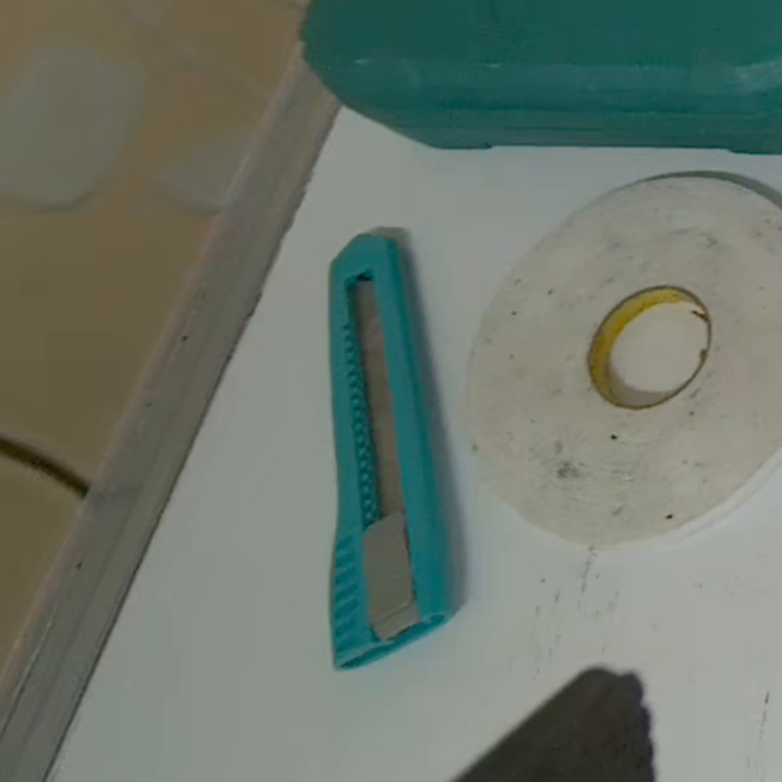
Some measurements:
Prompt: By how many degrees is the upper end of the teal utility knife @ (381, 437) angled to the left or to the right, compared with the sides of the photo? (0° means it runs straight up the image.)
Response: To the left by 5°

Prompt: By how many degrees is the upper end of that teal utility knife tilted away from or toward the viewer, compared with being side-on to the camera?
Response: Away from the viewer by 28°

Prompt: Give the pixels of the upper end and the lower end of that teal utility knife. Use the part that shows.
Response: (363, 233) and (401, 652)

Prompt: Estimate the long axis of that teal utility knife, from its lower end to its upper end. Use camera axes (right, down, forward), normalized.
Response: (-0.12, -0.86, 0.49)

